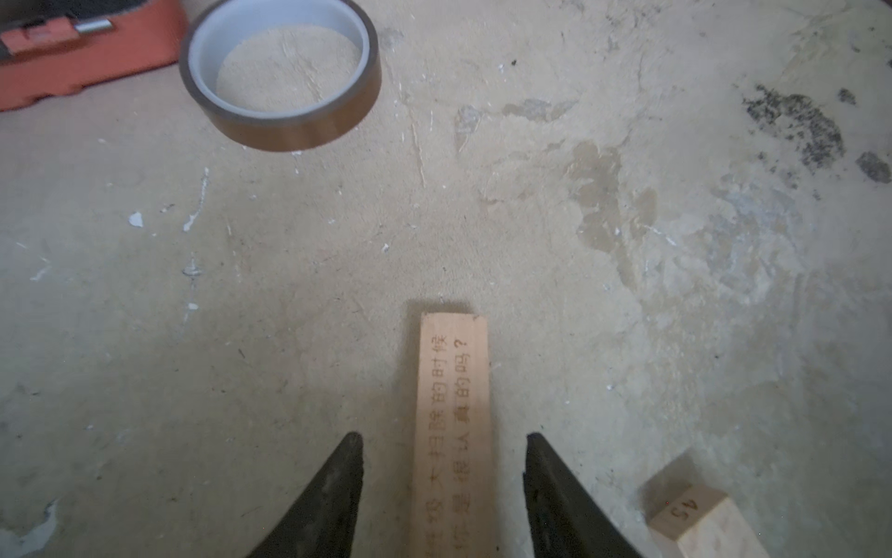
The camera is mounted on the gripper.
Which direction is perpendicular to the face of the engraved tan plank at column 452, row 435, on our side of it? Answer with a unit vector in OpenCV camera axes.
(0.06, -0.32, -0.95)
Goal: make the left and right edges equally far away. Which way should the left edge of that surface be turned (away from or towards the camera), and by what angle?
Turn it 5° away from the camera.
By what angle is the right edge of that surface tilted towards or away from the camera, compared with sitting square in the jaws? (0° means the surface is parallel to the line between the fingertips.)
3° away.
